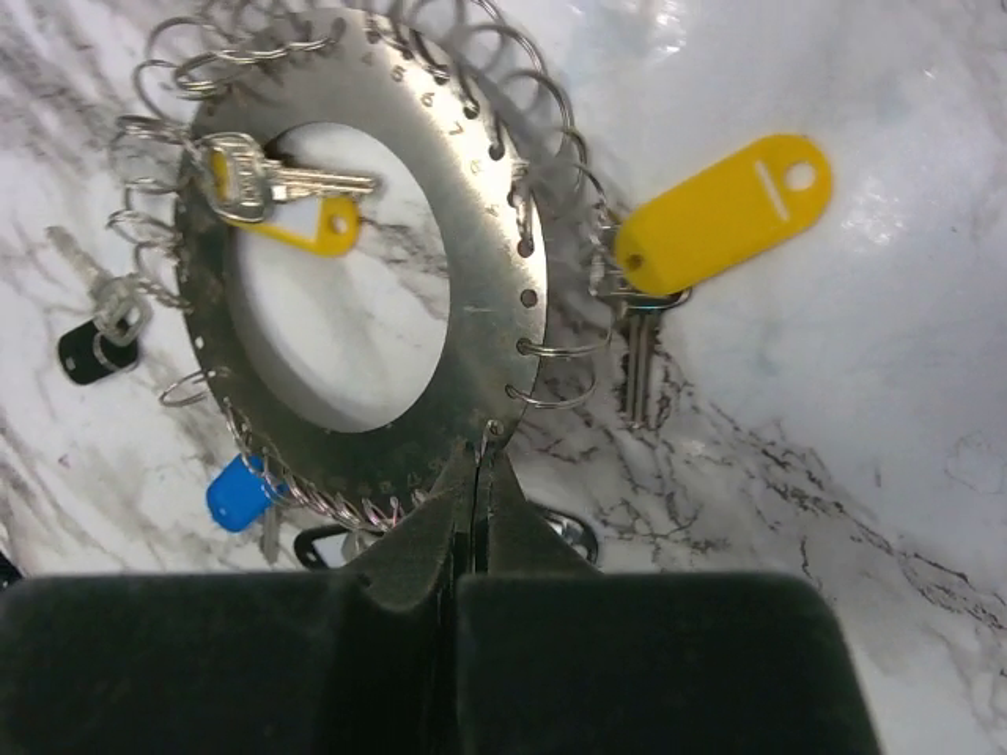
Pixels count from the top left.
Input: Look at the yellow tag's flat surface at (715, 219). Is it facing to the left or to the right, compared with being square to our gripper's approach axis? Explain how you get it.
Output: Normal (right, down, forward): x=-0.33, y=0.26, z=-0.91
Fingers: x=0.00, y=-0.76, z=0.65
Result: left
